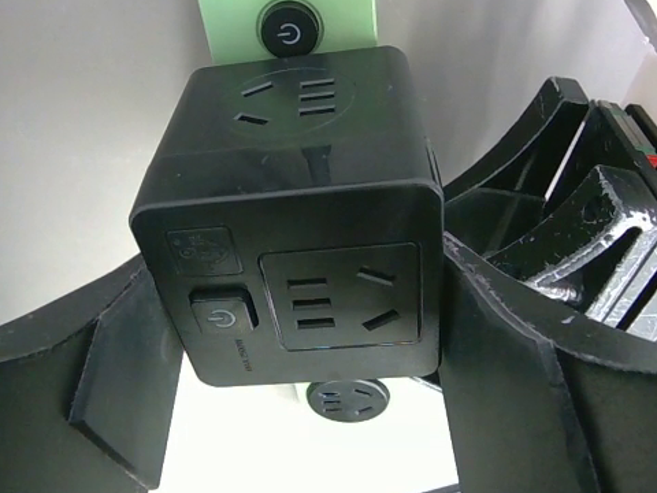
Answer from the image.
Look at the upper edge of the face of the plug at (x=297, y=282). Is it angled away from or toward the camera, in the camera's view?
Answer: toward
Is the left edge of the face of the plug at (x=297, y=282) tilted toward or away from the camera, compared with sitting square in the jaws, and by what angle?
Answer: toward by 1°
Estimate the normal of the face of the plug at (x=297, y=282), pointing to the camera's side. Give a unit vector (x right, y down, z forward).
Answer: (0.04, 0.68, -0.73)
